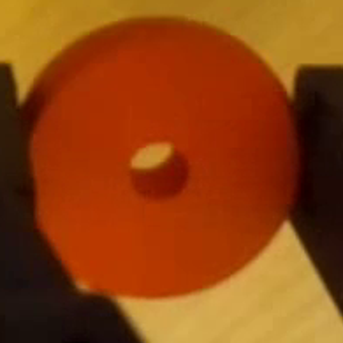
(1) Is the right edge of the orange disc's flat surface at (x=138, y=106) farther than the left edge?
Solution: Yes
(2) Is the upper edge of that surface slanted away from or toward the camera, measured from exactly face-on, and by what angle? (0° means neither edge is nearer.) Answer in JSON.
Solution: {"direction": "toward", "degrees": 19}
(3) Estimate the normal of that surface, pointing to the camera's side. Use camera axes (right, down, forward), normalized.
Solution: x=0.18, y=0.37, z=-0.91
